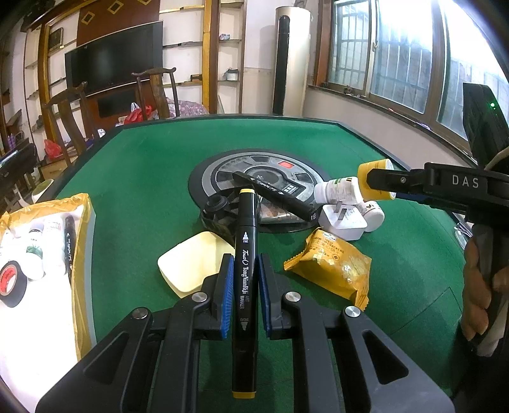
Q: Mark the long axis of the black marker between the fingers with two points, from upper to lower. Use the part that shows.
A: <247, 189> and <244, 398>
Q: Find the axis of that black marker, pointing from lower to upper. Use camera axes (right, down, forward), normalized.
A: (-0.01, -0.79, 0.61)
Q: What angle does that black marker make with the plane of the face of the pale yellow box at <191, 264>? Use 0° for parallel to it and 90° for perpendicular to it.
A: 14°
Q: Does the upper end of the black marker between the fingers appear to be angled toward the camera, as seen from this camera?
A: no
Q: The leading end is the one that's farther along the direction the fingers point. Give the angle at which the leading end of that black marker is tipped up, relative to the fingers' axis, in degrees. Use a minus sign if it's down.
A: 38
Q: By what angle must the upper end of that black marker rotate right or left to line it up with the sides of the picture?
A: turn it 1° left
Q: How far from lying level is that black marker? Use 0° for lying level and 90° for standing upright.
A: 13°
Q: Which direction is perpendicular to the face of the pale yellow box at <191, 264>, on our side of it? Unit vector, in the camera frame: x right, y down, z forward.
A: (0.15, -0.77, -0.62)
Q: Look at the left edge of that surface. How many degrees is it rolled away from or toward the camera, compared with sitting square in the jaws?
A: 6° toward
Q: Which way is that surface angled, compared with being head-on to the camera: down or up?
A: up
